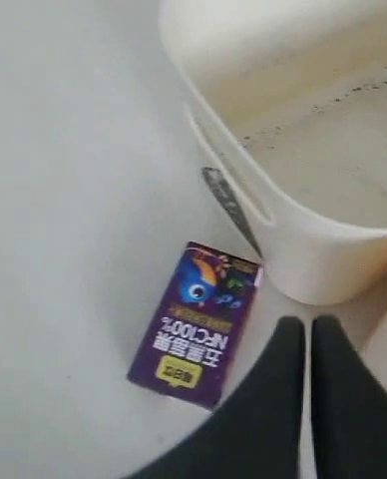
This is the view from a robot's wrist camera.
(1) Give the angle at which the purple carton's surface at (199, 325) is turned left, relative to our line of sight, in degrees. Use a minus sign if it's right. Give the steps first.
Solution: Normal (right, down, forward): [-0.09, -0.40, -0.91]
Result: 5
